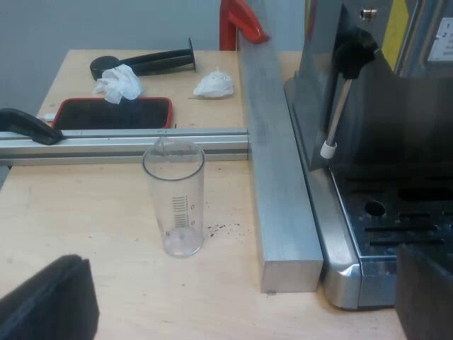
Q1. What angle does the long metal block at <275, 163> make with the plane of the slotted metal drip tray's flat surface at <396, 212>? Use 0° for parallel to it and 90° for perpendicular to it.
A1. 0 degrees

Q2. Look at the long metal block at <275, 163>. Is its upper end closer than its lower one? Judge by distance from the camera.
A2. no

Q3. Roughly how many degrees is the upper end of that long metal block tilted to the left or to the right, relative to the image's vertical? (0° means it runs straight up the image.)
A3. left by 9 degrees

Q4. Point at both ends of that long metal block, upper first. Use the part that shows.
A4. <255, 31> and <296, 292>

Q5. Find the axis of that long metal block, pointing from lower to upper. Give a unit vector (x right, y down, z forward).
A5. x=-0.03, y=-0.69, z=0.72

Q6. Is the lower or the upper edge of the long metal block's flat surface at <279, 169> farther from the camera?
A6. upper

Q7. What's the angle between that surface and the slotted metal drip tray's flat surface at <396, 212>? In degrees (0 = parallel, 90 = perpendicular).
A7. 3 degrees

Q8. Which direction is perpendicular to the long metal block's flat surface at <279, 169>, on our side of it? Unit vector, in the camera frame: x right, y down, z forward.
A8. x=-0.03, y=-0.72, z=-0.69

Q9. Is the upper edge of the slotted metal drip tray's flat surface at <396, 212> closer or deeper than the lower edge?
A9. deeper

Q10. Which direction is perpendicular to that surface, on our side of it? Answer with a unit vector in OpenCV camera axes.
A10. x=0.02, y=-0.72, z=-0.69

